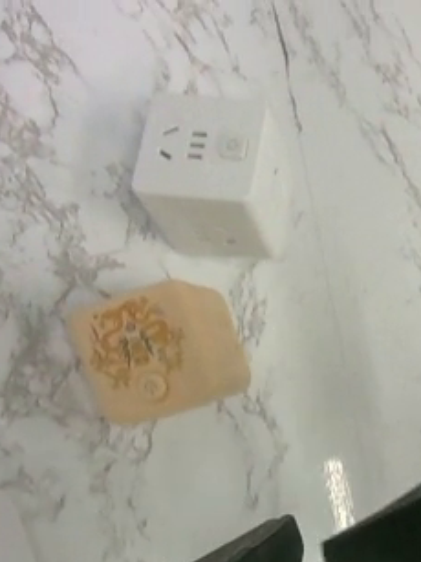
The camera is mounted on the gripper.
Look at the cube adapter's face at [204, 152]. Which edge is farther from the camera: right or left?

the left edge

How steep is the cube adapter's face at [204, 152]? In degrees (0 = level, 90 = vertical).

44°

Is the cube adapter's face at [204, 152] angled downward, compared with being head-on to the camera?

no

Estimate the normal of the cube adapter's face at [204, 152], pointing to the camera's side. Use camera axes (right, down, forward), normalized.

x=-0.32, y=-0.45, z=-0.83

